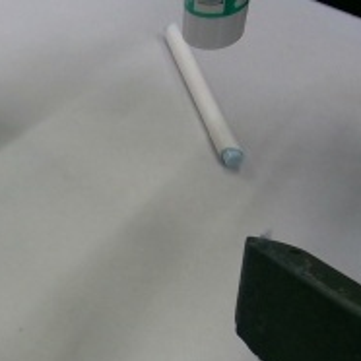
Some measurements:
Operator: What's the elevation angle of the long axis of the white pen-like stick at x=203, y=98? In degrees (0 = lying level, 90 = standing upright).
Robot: 0°
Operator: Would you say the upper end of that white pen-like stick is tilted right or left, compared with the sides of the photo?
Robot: Left
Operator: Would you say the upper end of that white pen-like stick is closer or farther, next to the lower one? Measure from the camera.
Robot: Farther
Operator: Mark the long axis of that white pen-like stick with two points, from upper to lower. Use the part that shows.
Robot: x=169, y=26 and x=236, y=168
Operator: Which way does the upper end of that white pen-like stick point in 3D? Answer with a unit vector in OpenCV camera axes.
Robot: x=-0.26, y=-0.73, z=0.63
